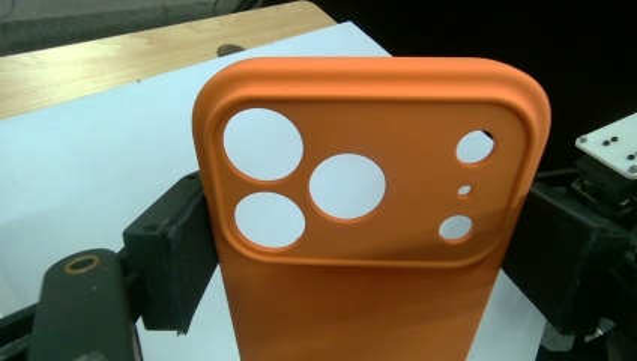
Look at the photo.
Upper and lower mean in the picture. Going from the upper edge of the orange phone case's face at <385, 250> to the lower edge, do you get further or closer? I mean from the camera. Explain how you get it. Normal (right, down, forward): [-0.03, 0.44, -0.90]
Result: Further.
